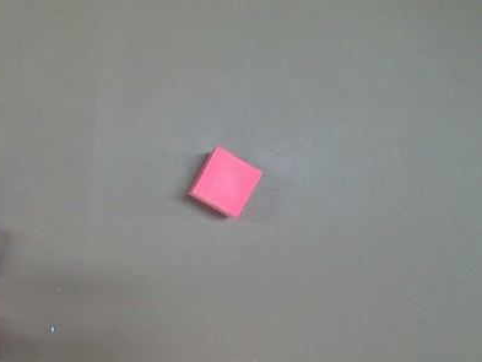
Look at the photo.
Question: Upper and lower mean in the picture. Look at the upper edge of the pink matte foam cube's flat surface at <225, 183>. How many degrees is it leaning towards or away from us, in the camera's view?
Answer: 1 deg away

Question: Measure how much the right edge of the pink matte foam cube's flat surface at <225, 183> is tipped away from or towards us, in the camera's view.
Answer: 7 deg away

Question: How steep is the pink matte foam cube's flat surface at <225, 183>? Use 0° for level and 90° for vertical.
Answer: 1 deg

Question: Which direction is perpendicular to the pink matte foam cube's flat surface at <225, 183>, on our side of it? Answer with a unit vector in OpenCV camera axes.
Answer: [0.16, -0.03, -0.99]

